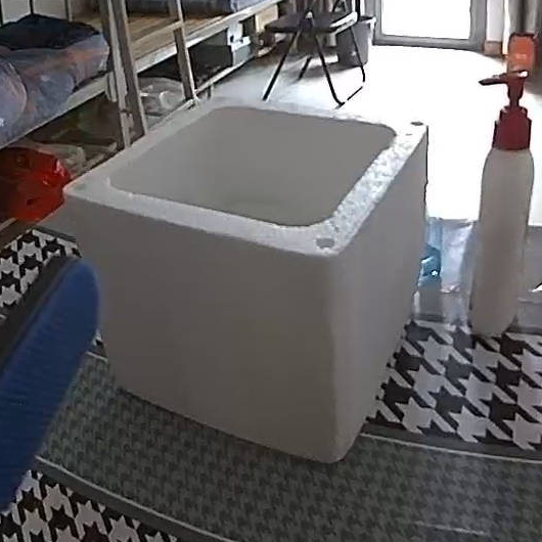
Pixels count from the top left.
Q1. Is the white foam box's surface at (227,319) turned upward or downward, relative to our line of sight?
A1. Downward

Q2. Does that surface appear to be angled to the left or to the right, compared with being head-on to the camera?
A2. To the left

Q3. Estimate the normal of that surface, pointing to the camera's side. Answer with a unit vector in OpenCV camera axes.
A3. (-0.43, 0.55, -0.72)

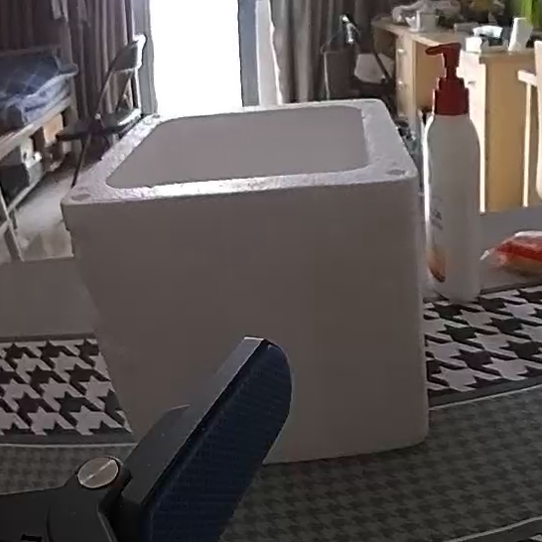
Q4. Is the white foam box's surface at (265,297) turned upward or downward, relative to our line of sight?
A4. Downward

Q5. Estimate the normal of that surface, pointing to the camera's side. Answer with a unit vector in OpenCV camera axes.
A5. (-0.04, 0.46, -0.88)

